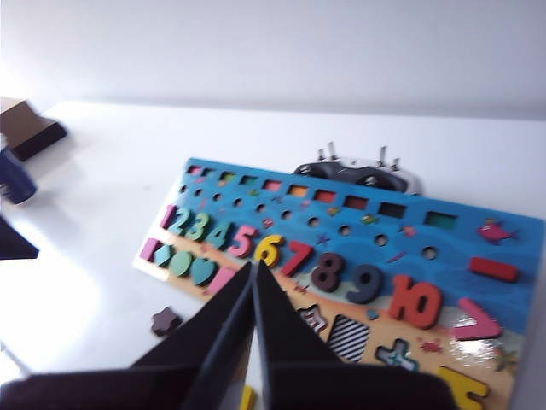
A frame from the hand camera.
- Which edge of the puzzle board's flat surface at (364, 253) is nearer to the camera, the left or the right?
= right
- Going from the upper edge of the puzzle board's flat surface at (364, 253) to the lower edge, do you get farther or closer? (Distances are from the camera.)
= closer
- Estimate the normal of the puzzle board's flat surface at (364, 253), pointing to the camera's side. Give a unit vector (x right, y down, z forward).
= (-0.50, -0.43, -0.75)
